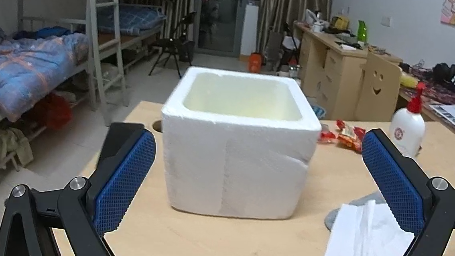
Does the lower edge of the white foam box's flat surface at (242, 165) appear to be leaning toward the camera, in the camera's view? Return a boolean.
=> false
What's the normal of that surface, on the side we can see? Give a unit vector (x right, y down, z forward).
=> x=-0.05, y=0.52, z=-0.86
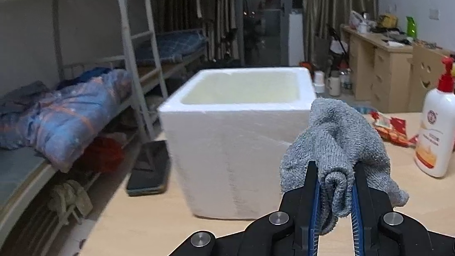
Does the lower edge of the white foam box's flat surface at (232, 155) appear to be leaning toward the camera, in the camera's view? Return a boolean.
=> false
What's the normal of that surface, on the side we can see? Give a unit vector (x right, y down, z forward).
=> x=-0.21, y=0.46, z=-0.86
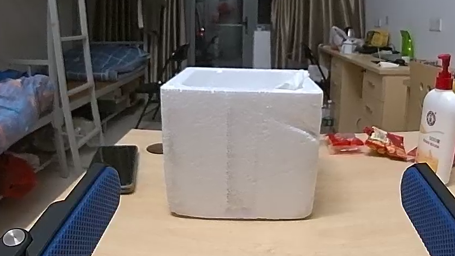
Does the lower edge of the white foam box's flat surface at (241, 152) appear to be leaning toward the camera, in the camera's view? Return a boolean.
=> false
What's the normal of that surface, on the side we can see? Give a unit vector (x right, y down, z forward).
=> x=-0.06, y=0.31, z=-0.95
